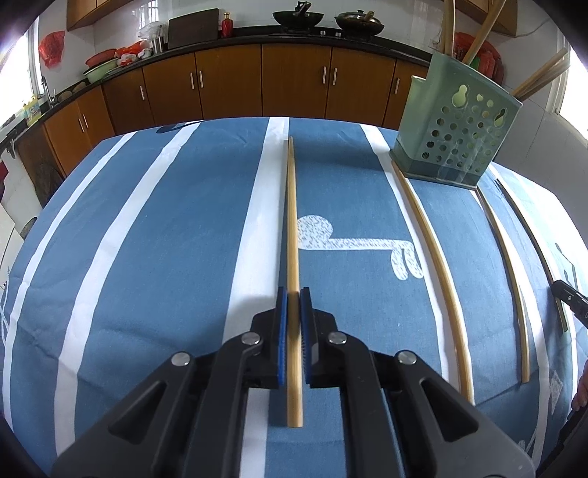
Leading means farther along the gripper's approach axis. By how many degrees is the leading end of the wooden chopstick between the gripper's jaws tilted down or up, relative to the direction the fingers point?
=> Up by 36 deg
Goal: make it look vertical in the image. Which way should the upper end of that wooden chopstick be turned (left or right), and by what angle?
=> Turn it right by 1 deg
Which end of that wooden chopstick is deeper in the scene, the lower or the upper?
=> Upper
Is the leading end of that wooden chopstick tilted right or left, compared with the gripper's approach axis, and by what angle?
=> Left by 1 deg
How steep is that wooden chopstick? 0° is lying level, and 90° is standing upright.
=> 1 deg
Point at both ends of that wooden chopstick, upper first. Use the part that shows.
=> 290,136 and 295,427
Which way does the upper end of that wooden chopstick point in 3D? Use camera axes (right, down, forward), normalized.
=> [-0.02, -0.78, 0.63]
